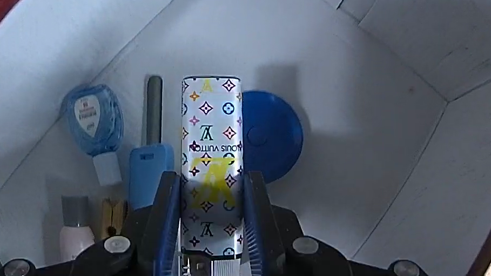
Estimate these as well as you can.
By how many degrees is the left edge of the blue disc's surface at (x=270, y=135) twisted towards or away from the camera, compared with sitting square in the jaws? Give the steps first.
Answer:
Normal (right, down, forward): (0.08, -0.12, -0.99)
Line between the fingertips: (0.99, 0.00, 0.11)
Result: Away by 1°
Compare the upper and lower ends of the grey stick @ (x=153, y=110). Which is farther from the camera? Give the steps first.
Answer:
Ends: lower (x=153, y=145); upper (x=154, y=75)
Axis, upper to lower (right, down, forward): (0.03, 0.99, -0.13)
Result: Upper
